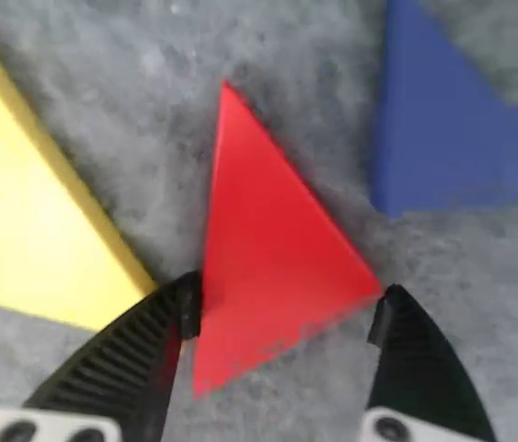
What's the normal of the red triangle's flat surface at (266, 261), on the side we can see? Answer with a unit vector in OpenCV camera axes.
(0.05, 0.39, -0.92)
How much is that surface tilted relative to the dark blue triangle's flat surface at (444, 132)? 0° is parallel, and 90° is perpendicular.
2 degrees
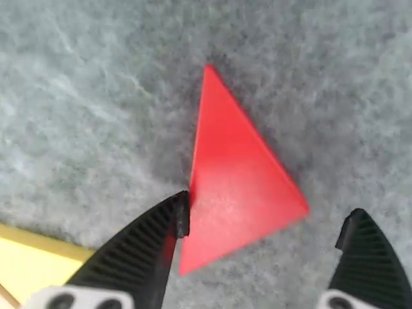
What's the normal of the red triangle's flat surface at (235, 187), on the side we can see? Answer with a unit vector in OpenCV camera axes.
(-0.18, 0.32, -0.93)
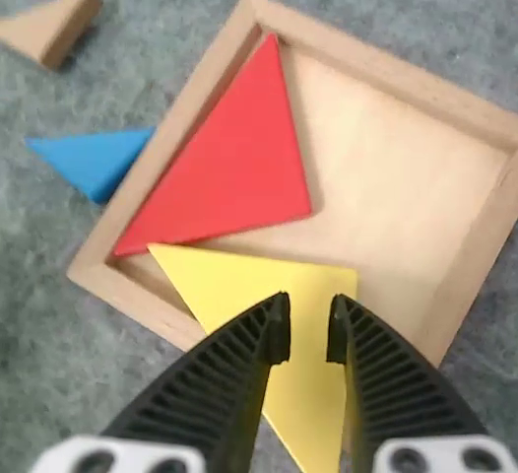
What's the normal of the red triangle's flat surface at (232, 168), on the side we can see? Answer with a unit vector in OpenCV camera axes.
(-0.20, -0.18, -0.96)
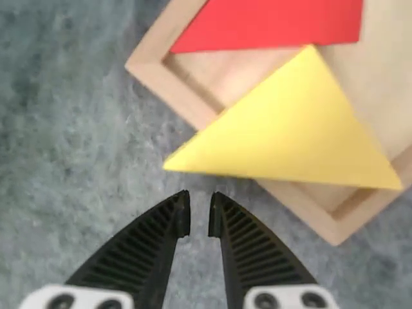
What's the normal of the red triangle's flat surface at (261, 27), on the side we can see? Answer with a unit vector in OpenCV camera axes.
(0.00, 0.28, -0.96)
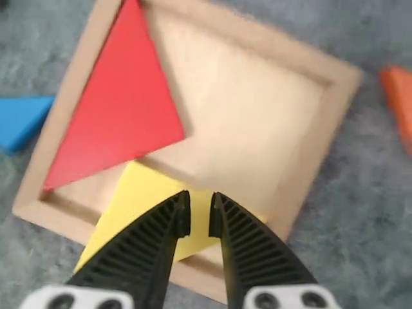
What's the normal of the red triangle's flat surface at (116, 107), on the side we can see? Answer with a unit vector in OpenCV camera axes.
(0.01, 0.03, -1.00)
